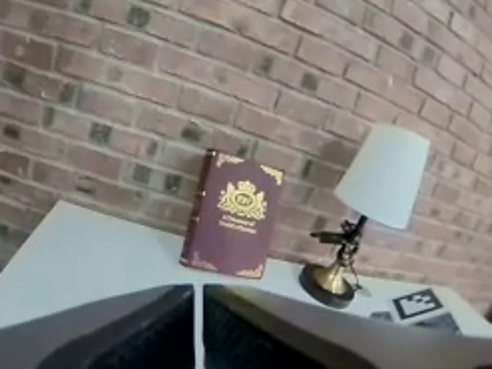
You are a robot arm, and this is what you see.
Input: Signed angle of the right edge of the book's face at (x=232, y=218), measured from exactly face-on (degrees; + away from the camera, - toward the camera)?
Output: 22
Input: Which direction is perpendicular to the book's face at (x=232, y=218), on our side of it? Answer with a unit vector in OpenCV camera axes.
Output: (0.42, -0.02, -0.91)
